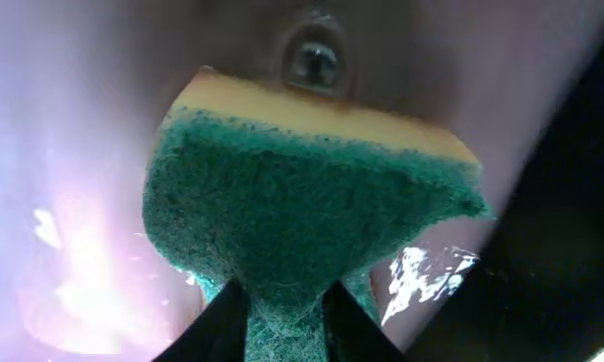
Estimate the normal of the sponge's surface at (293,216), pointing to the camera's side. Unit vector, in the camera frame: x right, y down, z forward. x=0.00, y=0.52, z=-0.86
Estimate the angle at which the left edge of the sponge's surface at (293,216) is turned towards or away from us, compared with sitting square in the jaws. away from us by 3 deg
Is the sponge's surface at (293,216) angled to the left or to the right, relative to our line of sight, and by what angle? to the left by 2 deg
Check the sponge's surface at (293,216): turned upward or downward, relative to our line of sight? downward
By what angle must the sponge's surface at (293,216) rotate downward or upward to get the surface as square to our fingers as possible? turn it upward by 5 deg
